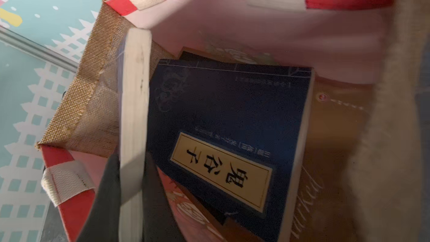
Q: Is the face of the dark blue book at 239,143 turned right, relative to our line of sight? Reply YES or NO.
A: NO
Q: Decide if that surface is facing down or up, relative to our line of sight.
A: Up.
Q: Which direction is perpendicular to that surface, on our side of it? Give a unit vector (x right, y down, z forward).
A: x=-0.42, y=-0.28, z=-0.86
